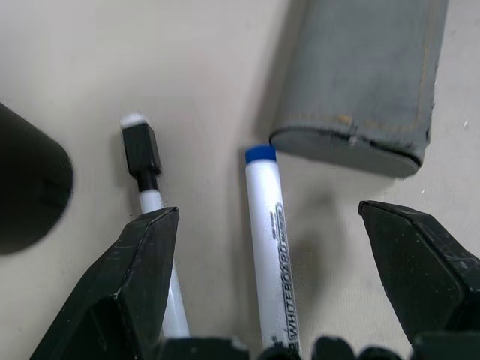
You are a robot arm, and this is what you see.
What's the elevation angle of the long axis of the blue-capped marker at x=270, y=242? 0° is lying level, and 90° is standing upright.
2°
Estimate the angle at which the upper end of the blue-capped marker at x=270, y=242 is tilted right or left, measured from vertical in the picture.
Left by 6°
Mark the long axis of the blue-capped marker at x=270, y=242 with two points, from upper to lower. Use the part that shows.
x=259, y=147 and x=282, y=349
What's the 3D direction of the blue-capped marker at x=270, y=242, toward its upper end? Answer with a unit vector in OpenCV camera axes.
x=-0.08, y=-0.95, z=0.31
